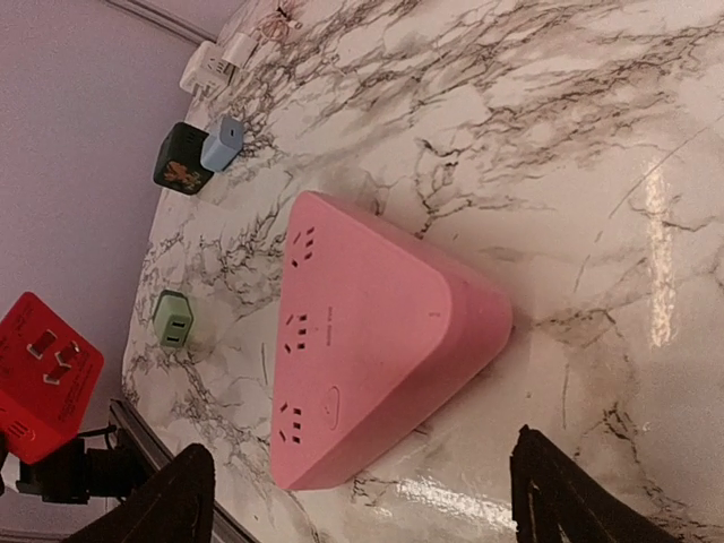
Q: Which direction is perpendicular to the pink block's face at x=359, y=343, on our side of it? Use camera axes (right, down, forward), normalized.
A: (-0.81, -0.20, -0.55)
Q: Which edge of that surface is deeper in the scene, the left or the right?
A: Left
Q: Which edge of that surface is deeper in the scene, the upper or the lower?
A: Upper
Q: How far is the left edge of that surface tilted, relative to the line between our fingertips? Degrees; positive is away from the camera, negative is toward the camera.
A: 55
